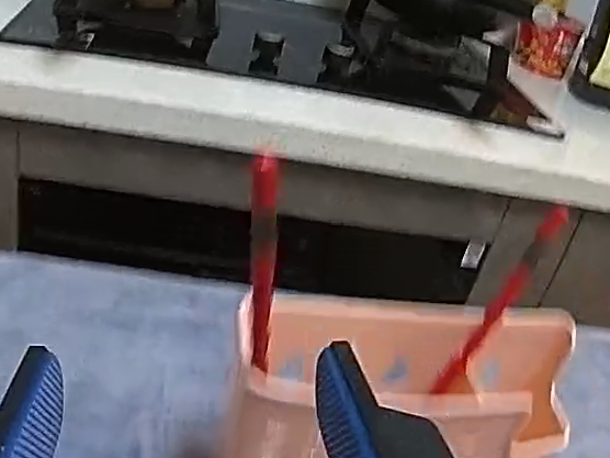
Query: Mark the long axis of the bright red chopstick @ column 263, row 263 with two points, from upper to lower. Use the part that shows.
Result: column 265, row 154 and column 259, row 371
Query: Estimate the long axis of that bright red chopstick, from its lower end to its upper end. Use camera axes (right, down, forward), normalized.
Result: x=0.05, y=-0.80, z=-0.60
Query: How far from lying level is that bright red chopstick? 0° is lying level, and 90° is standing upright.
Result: 79 degrees
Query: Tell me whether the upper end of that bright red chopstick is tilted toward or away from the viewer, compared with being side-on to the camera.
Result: toward the viewer
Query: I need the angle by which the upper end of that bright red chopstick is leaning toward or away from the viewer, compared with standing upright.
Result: 6 degrees toward the viewer
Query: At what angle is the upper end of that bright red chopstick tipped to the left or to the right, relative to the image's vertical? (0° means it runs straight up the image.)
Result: 2 degrees to the right
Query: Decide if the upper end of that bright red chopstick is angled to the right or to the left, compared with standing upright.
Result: to the left
